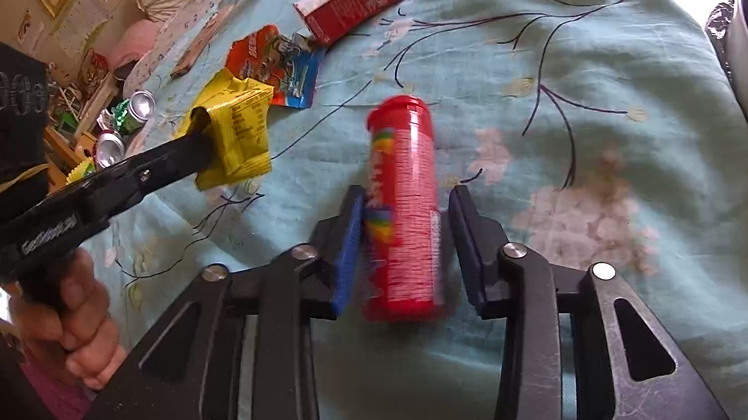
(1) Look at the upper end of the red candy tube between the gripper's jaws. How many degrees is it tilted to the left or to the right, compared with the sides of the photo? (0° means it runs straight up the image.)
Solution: 2° left.
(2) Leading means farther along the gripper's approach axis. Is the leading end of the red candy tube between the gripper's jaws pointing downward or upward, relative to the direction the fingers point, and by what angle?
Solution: 37° up.
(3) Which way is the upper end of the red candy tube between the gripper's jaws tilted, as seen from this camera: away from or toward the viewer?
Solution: Away.
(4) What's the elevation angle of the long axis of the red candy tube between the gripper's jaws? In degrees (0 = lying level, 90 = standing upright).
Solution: 0°.
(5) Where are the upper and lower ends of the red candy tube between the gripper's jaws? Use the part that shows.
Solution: 400,95 and 406,320
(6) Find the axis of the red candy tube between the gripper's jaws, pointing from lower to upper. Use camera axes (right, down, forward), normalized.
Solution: [0.02, -0.94, 0.35]
